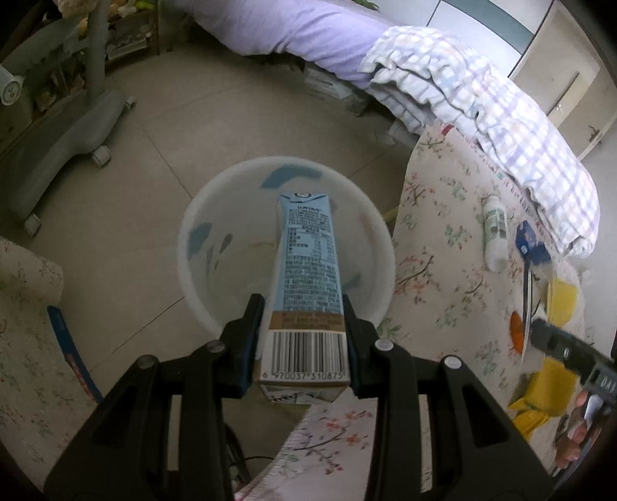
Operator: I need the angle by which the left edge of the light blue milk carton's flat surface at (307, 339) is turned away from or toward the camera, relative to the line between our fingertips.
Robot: 2° toward the camera
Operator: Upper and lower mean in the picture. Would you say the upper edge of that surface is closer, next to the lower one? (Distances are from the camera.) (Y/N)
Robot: N
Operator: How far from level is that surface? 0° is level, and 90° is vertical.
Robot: 27°
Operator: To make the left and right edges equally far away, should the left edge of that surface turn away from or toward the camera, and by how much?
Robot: turn it 4° away from the camera
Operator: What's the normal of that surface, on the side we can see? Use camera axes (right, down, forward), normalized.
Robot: x=0.07, y=-0.76, z=-0.65
